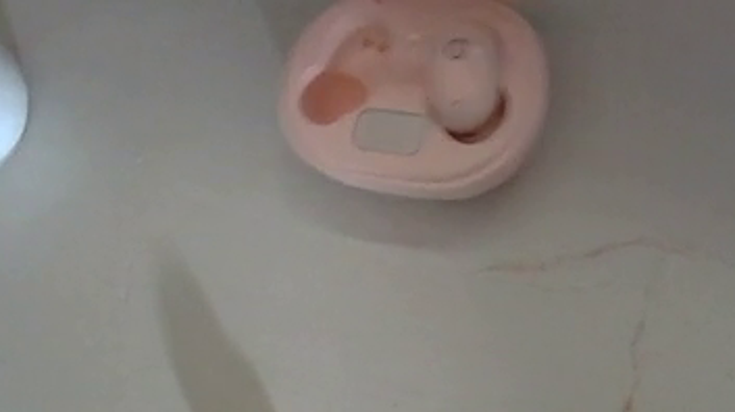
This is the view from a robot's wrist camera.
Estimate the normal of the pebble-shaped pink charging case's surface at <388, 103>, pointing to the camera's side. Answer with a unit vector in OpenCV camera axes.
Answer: (-0.35, -0.30, -0.89)
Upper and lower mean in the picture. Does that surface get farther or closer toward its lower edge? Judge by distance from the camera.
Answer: Closer
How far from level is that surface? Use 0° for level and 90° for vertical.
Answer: 2°
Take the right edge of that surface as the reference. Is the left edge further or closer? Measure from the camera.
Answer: Further
